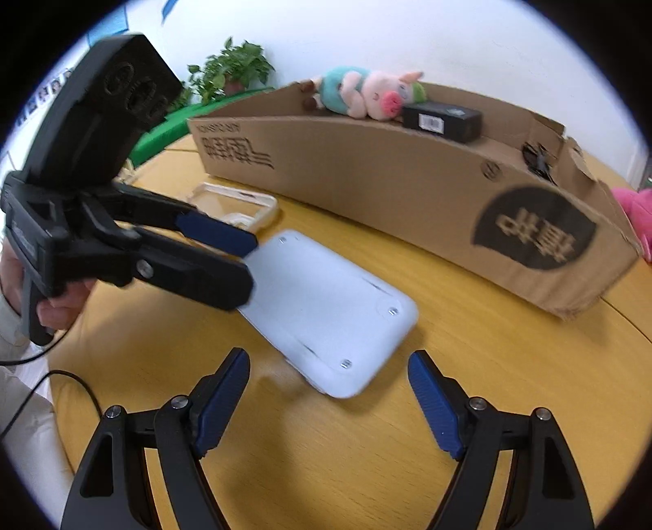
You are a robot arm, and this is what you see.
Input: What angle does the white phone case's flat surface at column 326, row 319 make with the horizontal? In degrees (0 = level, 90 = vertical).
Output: 1 degree.
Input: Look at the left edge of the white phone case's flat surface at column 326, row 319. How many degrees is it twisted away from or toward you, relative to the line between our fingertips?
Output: 8 degrees away from me.
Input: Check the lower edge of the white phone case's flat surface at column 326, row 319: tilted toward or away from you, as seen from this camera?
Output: Toward me.
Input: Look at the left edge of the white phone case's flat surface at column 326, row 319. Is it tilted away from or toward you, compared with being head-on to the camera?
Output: Away from me.
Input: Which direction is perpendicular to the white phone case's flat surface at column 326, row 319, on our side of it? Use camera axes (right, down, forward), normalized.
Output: x=-0.14, y=-0.66, z=-0.73
